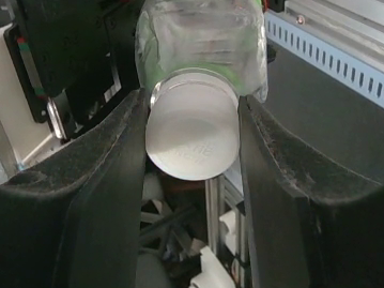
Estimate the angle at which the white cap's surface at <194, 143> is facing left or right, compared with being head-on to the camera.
8° left

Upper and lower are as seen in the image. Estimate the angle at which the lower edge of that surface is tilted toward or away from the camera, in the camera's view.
36° away

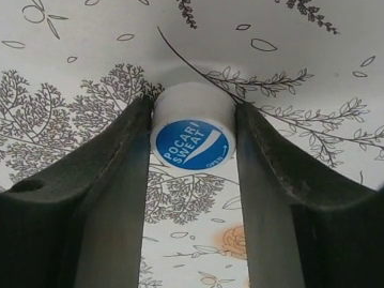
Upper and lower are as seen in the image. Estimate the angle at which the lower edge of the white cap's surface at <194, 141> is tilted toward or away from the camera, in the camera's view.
47° away

